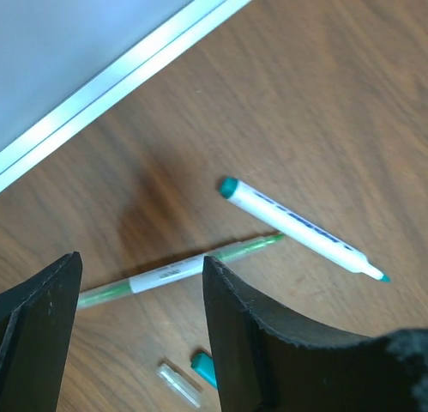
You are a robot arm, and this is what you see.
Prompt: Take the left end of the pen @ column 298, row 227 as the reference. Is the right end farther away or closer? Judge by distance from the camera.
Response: farther away

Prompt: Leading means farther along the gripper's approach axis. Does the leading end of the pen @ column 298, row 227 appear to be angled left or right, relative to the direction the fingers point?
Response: left

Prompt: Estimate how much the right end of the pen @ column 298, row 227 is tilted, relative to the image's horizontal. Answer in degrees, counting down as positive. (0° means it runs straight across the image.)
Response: 30

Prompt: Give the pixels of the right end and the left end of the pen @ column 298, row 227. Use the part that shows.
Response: column 389, row 280 and column 221, row 183

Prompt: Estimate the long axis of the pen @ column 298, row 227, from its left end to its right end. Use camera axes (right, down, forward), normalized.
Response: (0.85, 0.49, 0.18)

